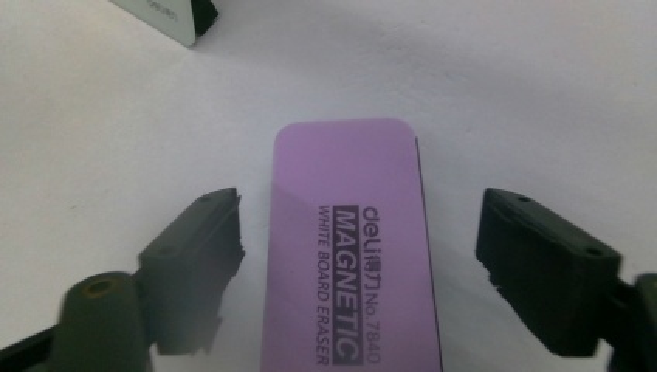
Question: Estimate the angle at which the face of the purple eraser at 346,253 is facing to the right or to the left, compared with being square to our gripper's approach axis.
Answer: To the left by 6 degrees

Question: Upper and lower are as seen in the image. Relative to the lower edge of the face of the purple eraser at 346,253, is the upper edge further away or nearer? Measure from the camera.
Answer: Further away

